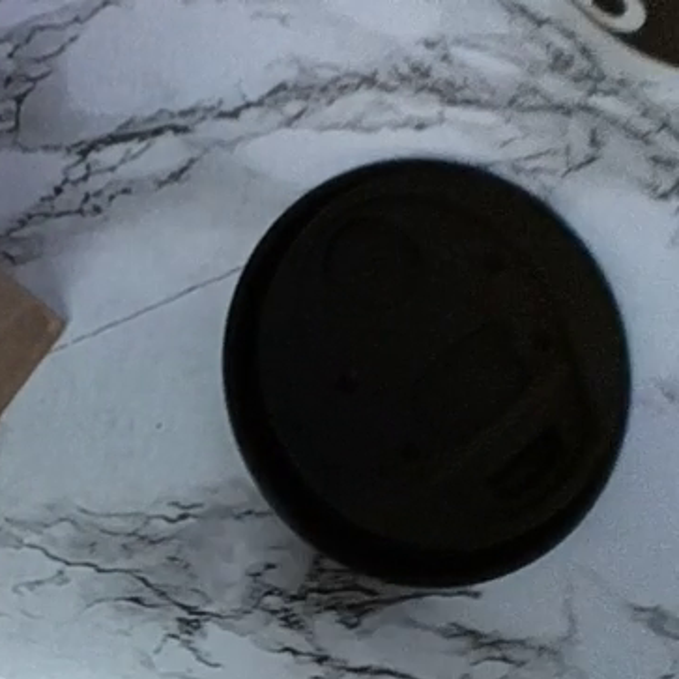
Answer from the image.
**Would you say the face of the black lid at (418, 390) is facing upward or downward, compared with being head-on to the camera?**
Upward

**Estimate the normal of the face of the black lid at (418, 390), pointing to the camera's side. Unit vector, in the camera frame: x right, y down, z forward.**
x=0.01, y=-0.23, z=-0.97

